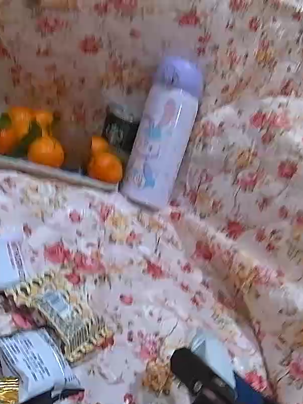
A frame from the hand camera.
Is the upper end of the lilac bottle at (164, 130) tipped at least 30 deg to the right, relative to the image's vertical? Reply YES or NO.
NO
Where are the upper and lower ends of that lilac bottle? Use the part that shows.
(185, 58) and (139, 203)
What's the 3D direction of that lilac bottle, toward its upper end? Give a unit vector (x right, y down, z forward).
[0.36, -0.93, -0.10]
